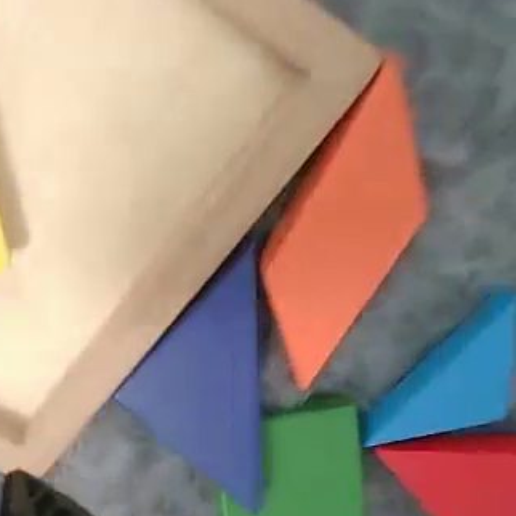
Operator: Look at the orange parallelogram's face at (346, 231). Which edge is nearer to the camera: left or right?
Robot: Left
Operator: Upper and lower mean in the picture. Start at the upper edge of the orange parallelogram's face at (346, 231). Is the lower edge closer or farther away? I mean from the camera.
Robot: Farther away
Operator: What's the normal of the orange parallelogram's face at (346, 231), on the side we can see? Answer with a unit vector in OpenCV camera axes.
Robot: [0.26, 0.39, -0.88]
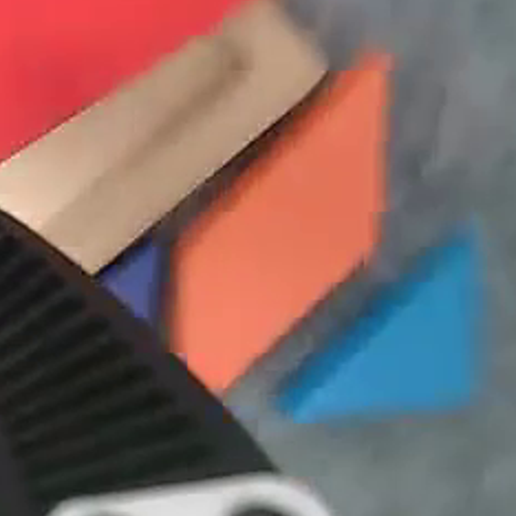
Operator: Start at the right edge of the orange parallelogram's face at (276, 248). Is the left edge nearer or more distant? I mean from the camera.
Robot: Nearer
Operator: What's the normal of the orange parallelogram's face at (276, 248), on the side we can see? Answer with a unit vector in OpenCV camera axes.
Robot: [0.30, 0.40, -0.86]
